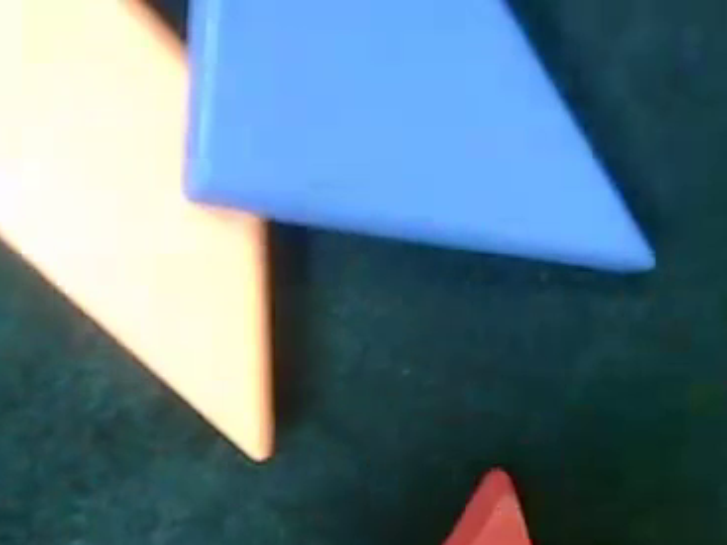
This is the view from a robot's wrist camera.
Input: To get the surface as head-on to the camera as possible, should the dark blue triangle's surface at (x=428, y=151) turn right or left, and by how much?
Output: Turn it left by 14°
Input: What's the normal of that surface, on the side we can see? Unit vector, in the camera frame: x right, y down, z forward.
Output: x=0.17, y=0.17, z=-0.97
